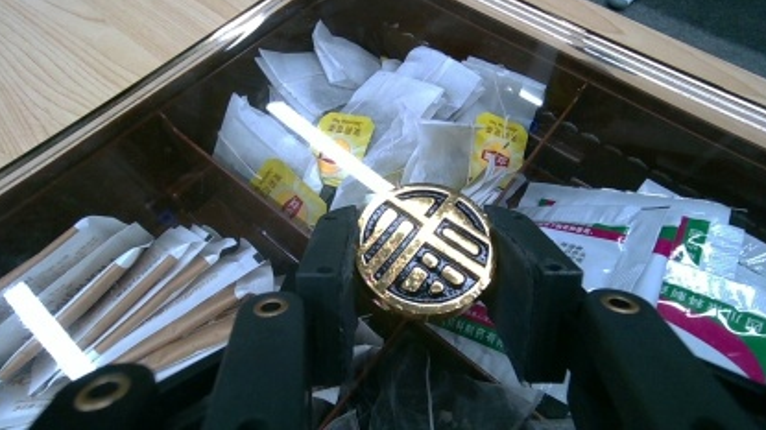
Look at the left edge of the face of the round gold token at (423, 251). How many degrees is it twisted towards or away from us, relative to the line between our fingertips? 4° away from us
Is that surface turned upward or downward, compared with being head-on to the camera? upward
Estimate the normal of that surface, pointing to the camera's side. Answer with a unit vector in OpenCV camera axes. x=-0.07, y=-0.51, z=-0.86
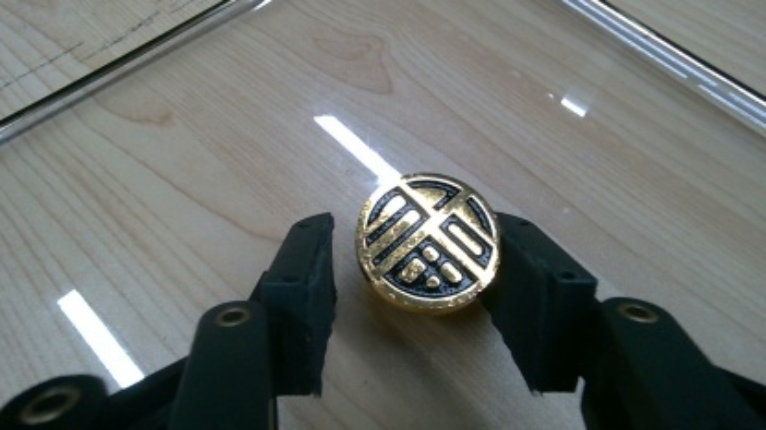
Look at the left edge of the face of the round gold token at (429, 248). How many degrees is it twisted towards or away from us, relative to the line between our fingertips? 3° away from us
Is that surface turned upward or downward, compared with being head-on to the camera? upward
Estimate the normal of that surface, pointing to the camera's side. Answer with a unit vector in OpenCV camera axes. x=-0.03, y=-0.29, z=-0.96
